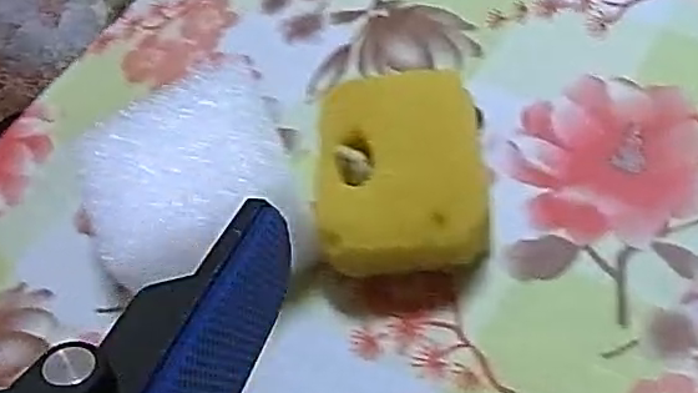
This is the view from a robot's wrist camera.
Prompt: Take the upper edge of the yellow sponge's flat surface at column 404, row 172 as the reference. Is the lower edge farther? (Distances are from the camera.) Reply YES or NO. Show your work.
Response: Normal (right, down, forward): (-0.23, -0.49, -0.84)
Result: NO

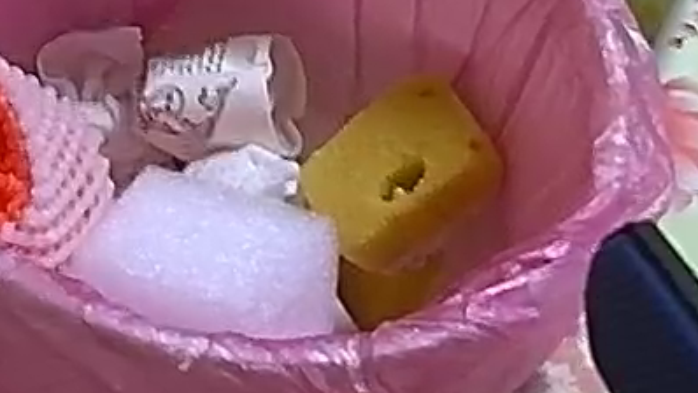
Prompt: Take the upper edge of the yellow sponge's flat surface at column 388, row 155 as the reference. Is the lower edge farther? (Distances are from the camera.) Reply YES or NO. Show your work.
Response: Normal (right, down, forward): (-0.36, -0.42, -0.83)
Result: NO

